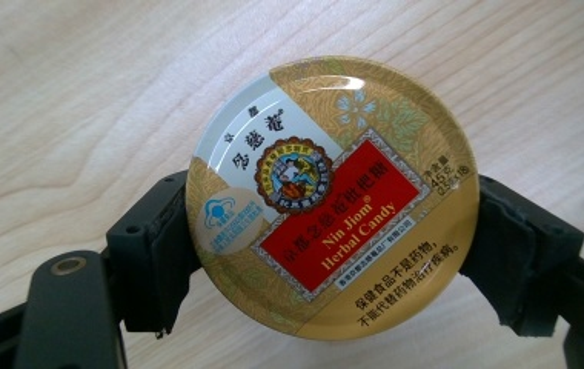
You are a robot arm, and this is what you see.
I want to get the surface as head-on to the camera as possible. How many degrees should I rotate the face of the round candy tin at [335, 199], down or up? Turn it up by 12 degrees
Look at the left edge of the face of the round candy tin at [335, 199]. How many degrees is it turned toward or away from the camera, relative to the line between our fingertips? Away by 2 degrees
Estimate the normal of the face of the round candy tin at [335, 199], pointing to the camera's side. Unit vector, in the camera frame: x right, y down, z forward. (-0.02, 0.16, -0.99)
